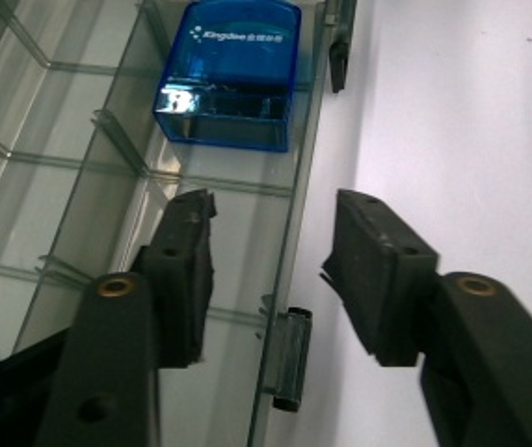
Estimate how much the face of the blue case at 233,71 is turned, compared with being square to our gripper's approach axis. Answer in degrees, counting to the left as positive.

8

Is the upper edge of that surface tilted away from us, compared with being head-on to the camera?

Yes

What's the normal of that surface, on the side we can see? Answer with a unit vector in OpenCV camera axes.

x=-0.07, y=-0.29, z=-0.96

